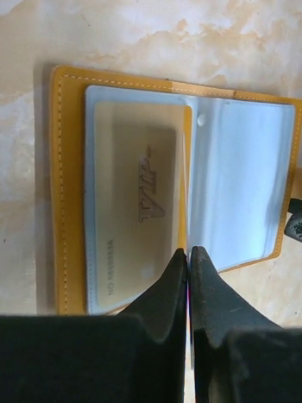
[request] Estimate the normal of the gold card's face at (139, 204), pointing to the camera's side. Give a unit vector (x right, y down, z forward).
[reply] x=0.61, y=0.20, z=-0.77
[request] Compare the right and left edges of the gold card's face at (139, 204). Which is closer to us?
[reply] The left edge.
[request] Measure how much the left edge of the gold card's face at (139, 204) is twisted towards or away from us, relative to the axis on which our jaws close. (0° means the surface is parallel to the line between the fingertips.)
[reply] 44 deg towards us.
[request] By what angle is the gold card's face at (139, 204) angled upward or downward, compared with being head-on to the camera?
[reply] 14 deg downward.
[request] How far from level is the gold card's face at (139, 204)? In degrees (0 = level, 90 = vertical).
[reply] 3 deg.
